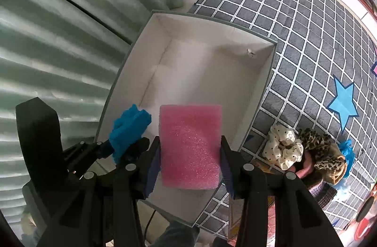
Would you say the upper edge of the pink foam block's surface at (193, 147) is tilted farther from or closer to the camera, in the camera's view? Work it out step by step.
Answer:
Normal (right, down, forward): [-0.04, 0.14, -0.99]
Result: Closer to the camera
